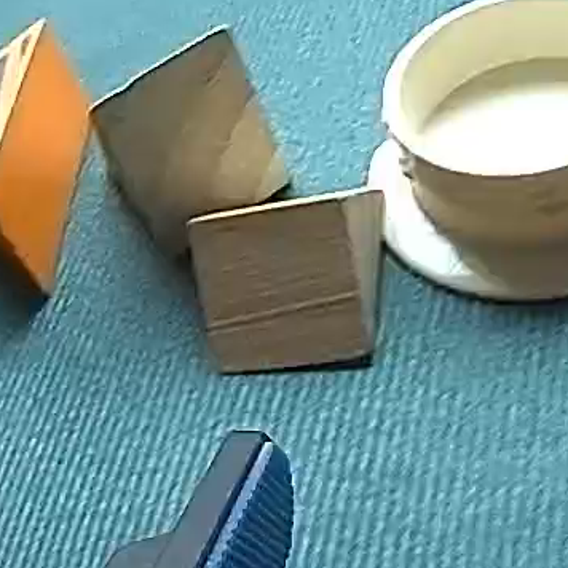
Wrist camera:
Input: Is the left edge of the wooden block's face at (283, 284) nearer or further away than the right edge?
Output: further away
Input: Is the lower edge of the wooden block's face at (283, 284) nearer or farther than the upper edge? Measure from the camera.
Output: farther
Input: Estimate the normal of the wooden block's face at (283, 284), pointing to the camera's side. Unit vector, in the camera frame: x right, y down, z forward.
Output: [-0.34, 0.16, -0.93]
